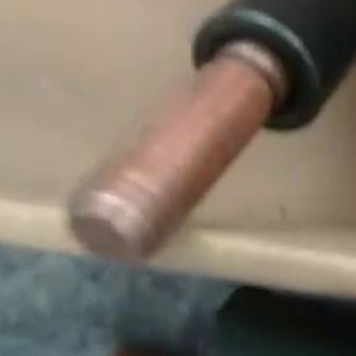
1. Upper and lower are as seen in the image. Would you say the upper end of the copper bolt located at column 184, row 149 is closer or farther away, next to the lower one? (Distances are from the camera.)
Farther away.
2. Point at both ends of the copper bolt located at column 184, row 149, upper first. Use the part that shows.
column 266, row 51 and column 96, row 254
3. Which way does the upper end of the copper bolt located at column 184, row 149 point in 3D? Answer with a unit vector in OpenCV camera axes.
x=0.51, y=-0.69, z=0.52
